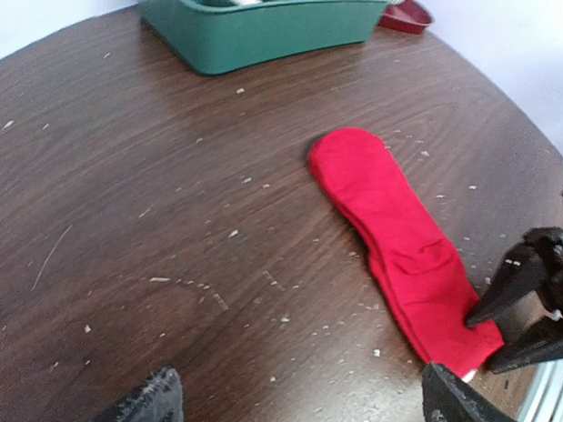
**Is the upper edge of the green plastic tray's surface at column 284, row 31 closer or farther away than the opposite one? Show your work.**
Normal (right, down, forward): [0.59, 0.78, -0.23]
Result: closer

